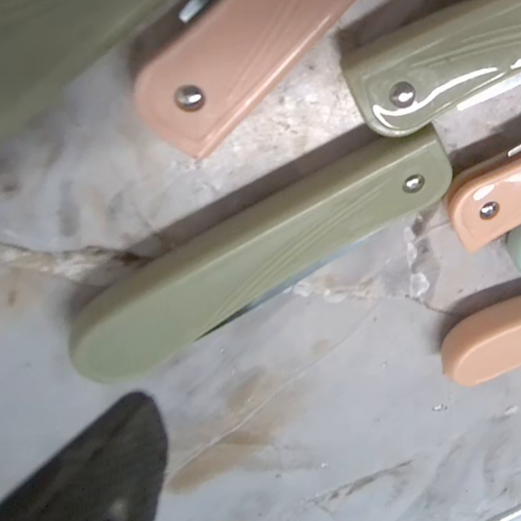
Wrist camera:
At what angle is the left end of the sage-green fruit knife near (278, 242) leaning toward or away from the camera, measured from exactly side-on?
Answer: away from the camera by 16°
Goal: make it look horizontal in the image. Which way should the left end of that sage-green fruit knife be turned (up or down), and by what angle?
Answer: turn it up by 30°
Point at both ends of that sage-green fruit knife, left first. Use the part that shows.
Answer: (72, 362) and (442, 147)
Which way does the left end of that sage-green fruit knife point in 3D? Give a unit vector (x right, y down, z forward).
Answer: x=-0.85, y=0.44, z=0.28
